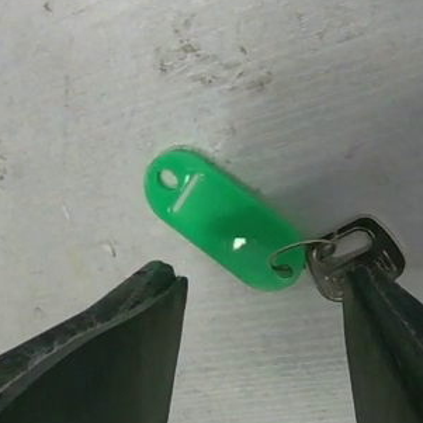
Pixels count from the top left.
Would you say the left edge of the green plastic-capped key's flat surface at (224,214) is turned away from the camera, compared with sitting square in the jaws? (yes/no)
yes

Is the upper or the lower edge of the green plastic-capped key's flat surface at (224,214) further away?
the lower edge

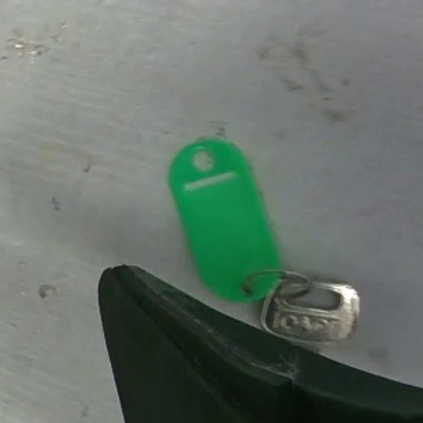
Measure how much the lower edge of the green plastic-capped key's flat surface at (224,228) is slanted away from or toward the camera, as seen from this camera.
away from the camera by 13°

